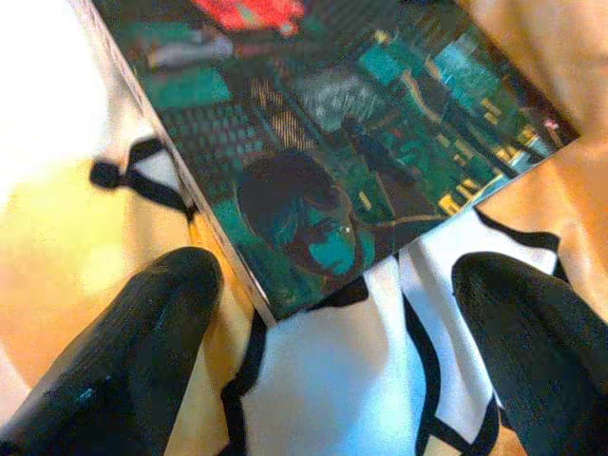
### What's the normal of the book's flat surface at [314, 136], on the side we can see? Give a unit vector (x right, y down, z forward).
x=0.31, y=-0.38, z=-0.88

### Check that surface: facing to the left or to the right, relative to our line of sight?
right

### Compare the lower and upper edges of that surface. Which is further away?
upper

